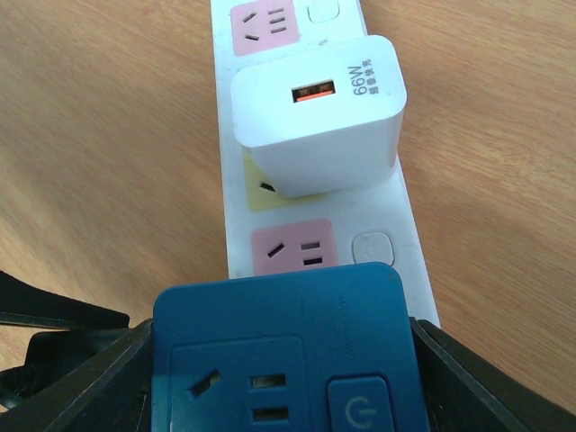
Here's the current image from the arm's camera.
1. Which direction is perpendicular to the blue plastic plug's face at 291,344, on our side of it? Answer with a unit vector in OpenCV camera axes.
x=-0.15, y=-0.26, z=-0.95
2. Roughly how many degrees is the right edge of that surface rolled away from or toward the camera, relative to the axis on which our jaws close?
8 degrees toward the camera
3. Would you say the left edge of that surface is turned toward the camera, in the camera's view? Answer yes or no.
No
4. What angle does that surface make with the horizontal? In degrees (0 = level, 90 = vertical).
4 degrees
